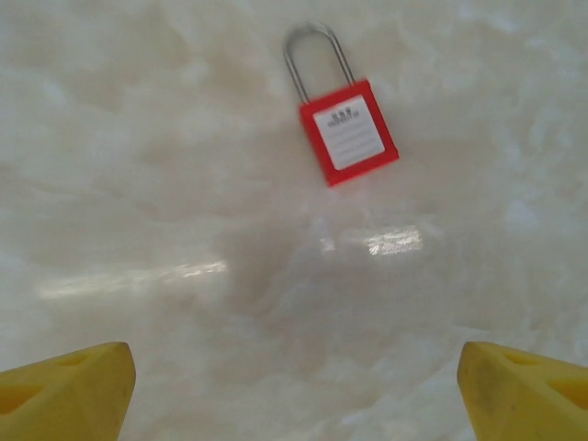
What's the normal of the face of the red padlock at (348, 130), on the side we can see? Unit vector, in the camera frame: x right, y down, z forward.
(-0.03, 0.03, -1.00)
